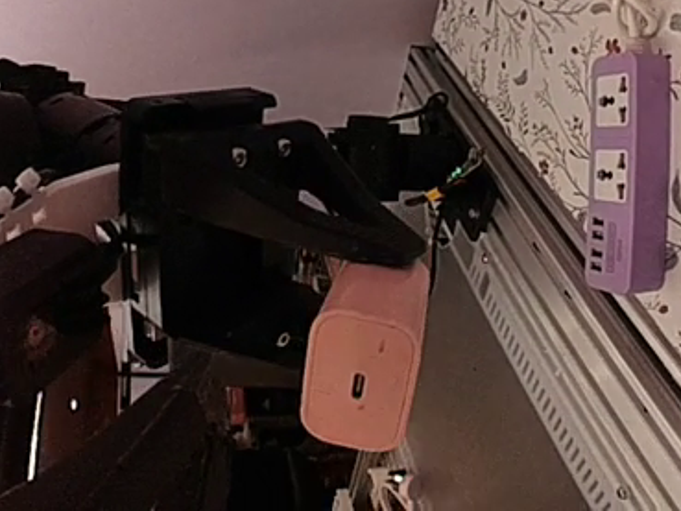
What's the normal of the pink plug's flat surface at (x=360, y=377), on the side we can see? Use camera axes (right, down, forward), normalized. (-0.20, 0.38, -0.90)
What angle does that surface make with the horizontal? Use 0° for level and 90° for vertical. 66°
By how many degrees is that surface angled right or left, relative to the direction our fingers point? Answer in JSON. {"direction": "left", "degrees": 1}
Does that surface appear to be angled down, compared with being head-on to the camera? Yes
